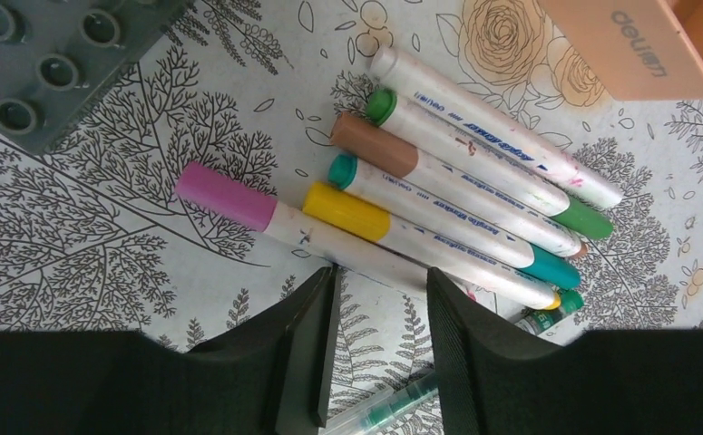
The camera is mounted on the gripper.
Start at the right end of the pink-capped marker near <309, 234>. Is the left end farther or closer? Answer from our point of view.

Closer

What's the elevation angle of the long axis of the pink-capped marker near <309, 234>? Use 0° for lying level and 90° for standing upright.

2°

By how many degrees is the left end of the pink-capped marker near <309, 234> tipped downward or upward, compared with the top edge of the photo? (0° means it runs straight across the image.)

24° up

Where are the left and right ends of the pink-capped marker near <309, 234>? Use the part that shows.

<180, 175> and <425, 286>

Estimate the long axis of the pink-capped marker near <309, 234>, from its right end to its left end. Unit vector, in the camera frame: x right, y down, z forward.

(-0.85, -0.42, -0.32)

